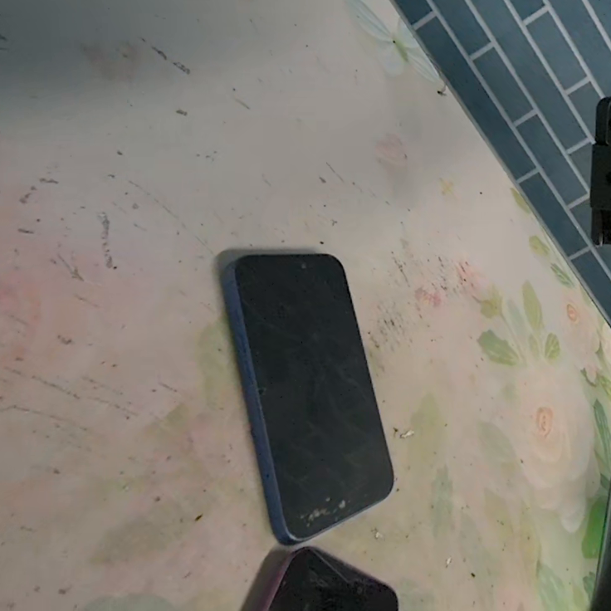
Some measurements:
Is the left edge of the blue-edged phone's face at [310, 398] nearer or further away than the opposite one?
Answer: Nearer.
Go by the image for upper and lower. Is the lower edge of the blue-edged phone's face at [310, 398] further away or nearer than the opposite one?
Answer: Nearer.
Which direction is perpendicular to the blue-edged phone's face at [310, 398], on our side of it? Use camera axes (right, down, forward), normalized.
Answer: [0.59, -0.35, -0.73]
